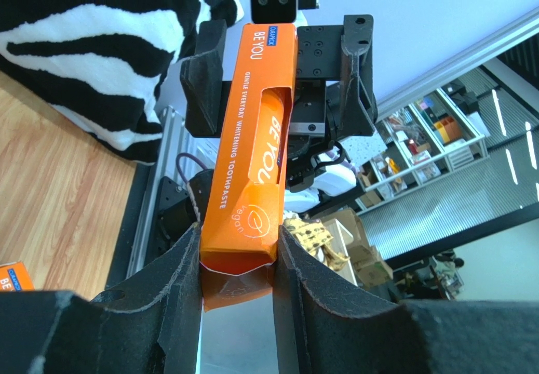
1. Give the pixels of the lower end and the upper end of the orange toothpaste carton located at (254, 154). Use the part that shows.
(237, 276) and (273, 21)
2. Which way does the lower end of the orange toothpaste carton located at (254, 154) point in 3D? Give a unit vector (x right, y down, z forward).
x=-0.08, y=0.83, z=-0.55
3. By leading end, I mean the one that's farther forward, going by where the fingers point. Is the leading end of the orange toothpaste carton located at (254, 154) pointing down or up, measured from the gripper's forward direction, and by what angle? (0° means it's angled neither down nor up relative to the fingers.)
up by 7 degrees
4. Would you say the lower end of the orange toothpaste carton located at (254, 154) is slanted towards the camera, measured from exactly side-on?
yep
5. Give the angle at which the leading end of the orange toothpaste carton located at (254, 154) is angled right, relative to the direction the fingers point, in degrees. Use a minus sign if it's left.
7
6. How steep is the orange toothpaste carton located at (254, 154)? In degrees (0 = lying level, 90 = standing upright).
13 degrees
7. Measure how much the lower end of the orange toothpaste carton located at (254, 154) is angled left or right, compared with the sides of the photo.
left by 8 degrees
